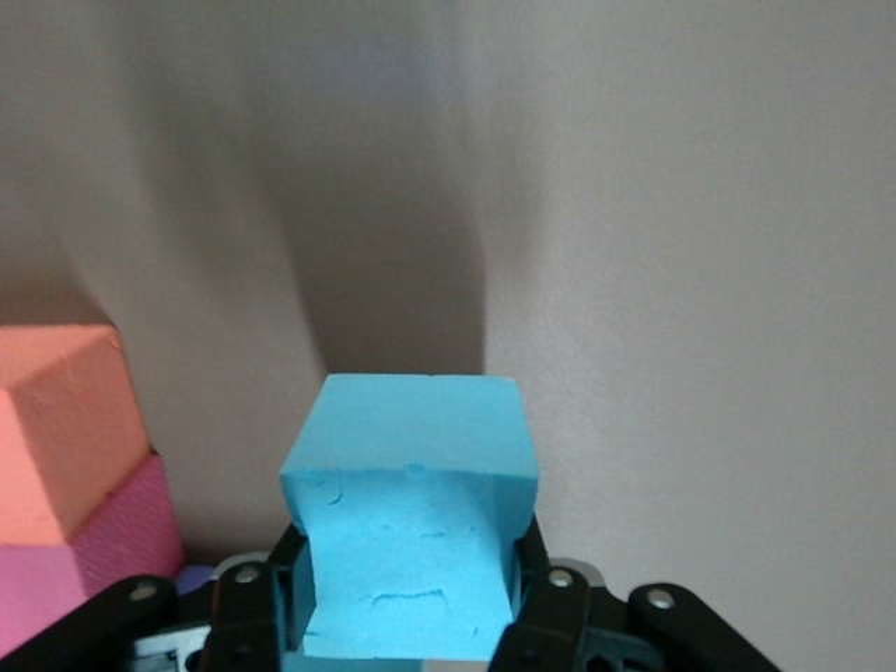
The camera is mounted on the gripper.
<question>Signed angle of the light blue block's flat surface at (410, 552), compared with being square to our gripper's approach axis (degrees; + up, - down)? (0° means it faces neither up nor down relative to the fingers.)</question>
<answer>-16</answer>
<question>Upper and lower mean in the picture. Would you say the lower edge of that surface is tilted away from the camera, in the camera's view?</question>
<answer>Yes.</answer>
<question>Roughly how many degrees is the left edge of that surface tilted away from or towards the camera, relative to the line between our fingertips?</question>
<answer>0°.</answer>
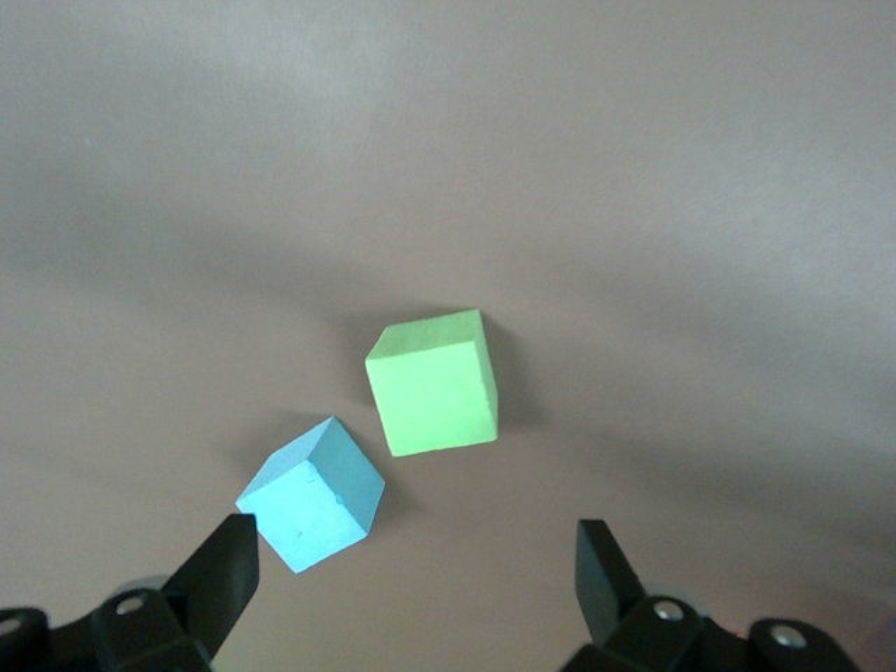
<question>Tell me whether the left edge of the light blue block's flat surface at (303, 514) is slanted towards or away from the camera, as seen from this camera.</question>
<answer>Away.</answer>
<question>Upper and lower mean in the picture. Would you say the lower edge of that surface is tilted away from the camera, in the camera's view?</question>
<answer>Yes.</answer>
